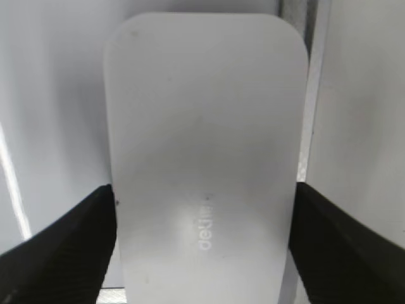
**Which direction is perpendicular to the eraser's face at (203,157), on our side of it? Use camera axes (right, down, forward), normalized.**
[0.10, 0.33, -0.94]

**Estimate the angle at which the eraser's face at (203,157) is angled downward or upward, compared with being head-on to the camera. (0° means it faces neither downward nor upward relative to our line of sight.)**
Down by 20 deg.

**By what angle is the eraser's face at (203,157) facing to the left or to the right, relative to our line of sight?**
Right by 6 deg.

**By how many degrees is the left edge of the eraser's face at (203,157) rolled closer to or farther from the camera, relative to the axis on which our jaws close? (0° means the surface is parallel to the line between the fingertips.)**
Closer by 4 deg.

